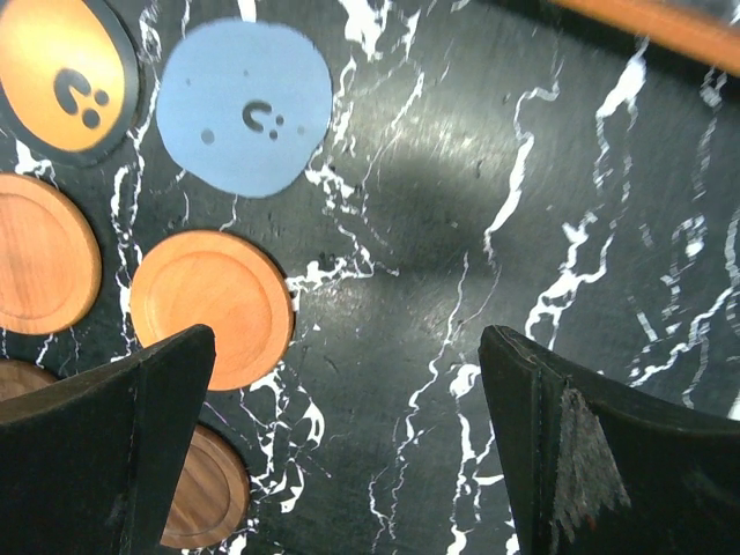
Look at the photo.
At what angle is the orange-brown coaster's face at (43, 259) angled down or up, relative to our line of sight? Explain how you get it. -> Normal (right, down, forward): x=-0.12, y=0.23, z=-0.97
Result: 16° down
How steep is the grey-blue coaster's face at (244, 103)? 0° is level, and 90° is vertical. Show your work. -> Normal (right, down, forward): x=-0.09, y=0.22, z=-0.97
Up: x=-0.09, y=0.24, z=-0.97
Result: 1°
